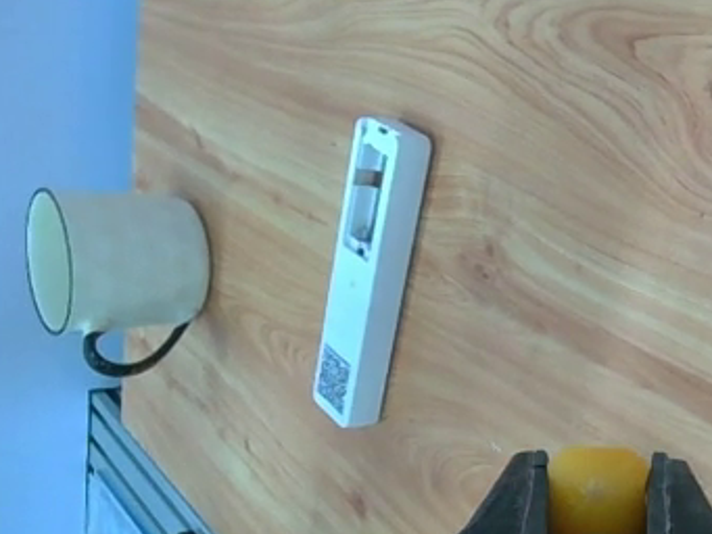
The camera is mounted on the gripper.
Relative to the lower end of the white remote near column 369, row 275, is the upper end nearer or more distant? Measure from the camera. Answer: Nearer
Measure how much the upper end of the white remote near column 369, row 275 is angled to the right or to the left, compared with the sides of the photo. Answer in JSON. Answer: {"direction": "right", "degrees": 10}
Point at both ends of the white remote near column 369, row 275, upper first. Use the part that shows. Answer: column 395, row 121 and column 343, row 426
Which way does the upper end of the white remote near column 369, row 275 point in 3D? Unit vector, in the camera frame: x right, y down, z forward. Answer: (0.16, -0.95, -0.28)
